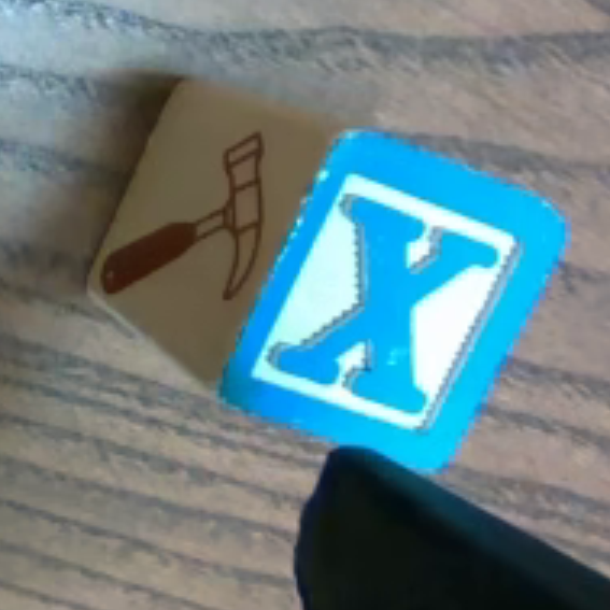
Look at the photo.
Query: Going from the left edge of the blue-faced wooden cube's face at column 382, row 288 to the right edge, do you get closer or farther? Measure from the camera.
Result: farther
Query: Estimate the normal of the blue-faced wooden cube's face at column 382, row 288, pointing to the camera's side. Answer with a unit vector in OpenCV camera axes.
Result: [0.55, 0.33, -0.77]
